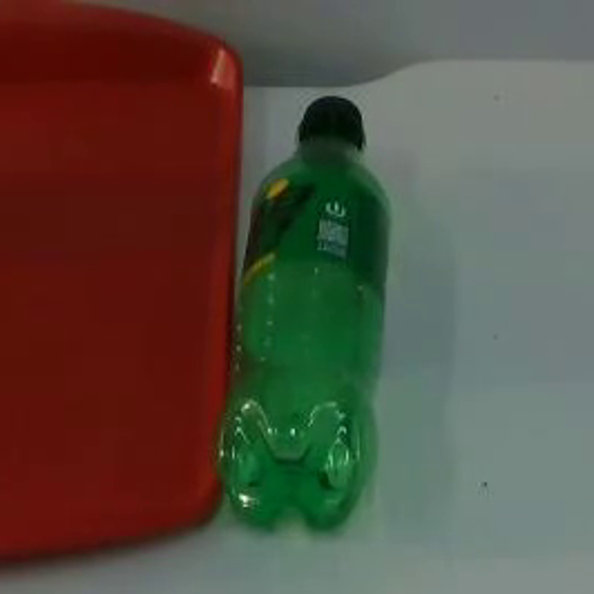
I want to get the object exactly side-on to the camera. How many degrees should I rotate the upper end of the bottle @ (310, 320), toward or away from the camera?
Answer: Turn it 45 deg toward the camera.
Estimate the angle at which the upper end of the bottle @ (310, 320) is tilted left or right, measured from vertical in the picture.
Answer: 6 deg right.
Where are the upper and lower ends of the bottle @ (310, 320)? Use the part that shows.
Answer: (333, 98) and (288, 528)
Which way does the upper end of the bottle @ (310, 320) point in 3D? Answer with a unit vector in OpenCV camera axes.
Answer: [0.08, -0.71, 0.70]
